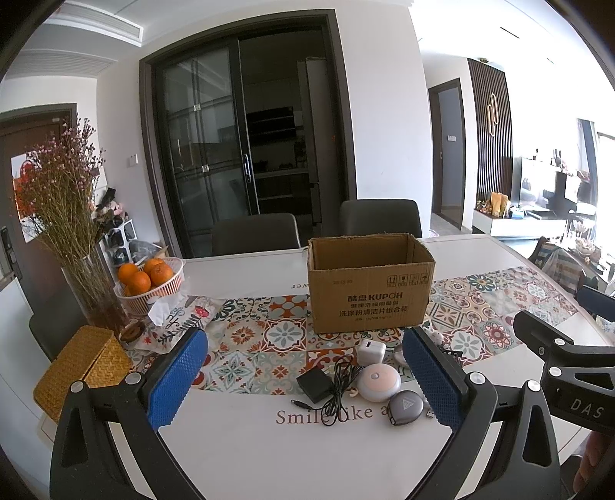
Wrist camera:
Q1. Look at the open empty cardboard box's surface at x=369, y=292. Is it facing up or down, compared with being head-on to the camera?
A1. Down

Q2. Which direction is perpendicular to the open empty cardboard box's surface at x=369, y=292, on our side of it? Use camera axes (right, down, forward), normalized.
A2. x=-0.05, y=0.43, z=-0.90

